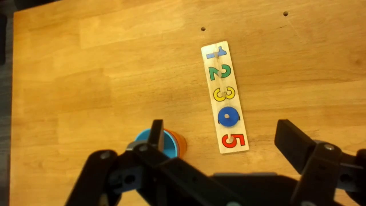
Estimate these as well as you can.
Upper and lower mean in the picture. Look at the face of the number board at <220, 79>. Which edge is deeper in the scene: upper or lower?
Upper
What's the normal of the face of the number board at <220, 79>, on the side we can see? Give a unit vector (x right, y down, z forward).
x=-0.25, y=-0.09, z=-0.96
